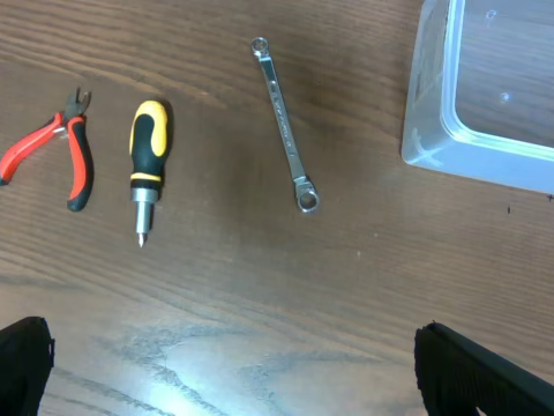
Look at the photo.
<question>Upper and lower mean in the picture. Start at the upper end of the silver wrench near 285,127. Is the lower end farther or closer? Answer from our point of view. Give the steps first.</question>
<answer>Ends: lower 310,212; upper 258,37
Axis, upper to lower (right, down, forward): [0.27, 0.96, -0.07]
Result: Closer</answer>
